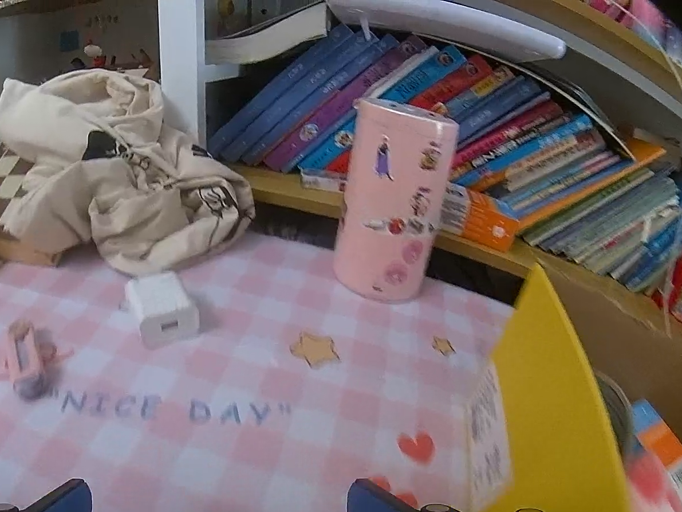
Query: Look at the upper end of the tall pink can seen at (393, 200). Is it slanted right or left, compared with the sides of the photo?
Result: Right.
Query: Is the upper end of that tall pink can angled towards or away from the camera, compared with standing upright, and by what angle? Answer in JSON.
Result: {"direction": "away", "degrees": 2}
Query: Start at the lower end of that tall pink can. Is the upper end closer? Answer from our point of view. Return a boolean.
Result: True
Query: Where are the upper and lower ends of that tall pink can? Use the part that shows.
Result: (407, 100) and (372, 299)
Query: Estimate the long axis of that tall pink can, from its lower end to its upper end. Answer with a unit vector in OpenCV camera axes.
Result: [0.16, -0.89, -0.43]
